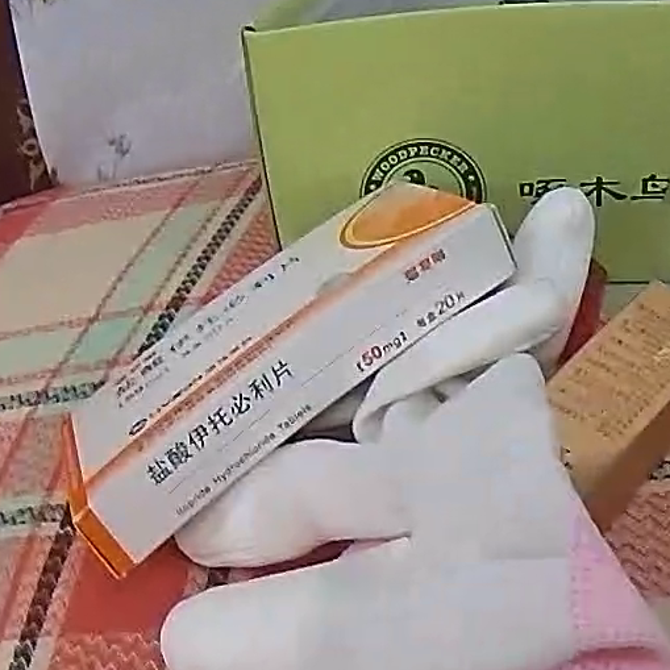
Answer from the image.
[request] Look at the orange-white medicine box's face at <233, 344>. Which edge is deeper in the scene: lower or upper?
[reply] upper
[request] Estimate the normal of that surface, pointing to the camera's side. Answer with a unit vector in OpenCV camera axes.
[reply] (-0.48, -0.79, -0.38)
